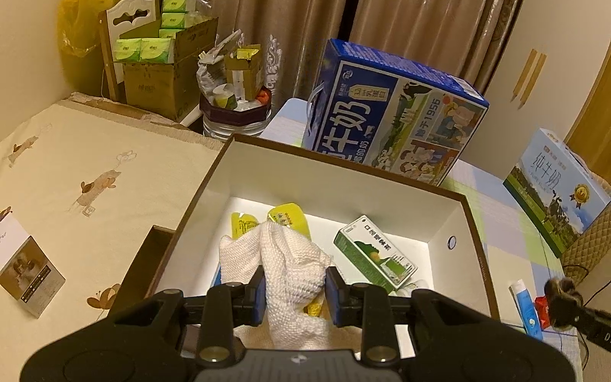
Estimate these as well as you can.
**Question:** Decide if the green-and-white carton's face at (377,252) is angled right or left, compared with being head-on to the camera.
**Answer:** Right

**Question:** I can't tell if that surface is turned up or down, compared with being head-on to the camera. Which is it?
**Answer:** Up

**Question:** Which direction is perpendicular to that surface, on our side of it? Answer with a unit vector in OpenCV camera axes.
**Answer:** [0.20, -0.69, -0.70]

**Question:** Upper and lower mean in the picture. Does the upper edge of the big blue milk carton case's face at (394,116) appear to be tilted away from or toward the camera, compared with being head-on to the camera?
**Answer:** Toward the camera

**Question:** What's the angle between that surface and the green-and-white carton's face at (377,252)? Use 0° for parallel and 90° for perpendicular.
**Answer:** 89 degrees

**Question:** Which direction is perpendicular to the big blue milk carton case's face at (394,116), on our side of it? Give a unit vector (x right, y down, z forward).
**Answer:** [0.06, 0.71, -0.70]

